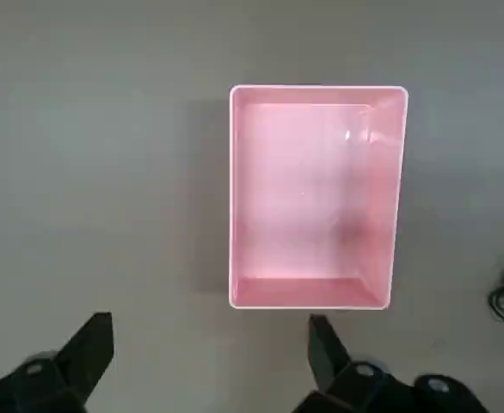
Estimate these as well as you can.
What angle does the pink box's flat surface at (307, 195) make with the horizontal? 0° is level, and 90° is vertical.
0 degrees
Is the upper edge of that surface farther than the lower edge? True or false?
false
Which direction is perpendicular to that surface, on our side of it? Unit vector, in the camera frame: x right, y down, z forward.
(0.05, 0.17, -0.98)
